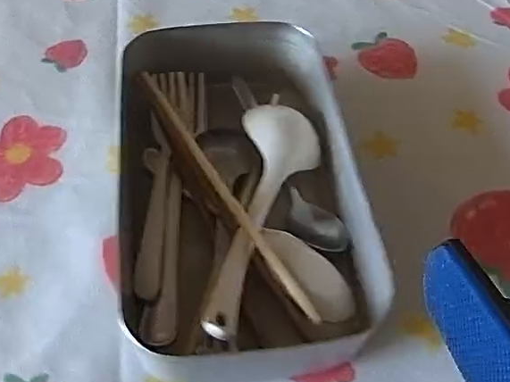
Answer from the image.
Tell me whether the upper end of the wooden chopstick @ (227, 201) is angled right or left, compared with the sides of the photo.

left

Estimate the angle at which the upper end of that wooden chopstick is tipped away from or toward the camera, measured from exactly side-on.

away by 26 degrees

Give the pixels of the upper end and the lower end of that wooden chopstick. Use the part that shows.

(137, 75) and (320, 324)

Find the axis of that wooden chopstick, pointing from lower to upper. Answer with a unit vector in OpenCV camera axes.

(-0.56, -0.73, 0.40)

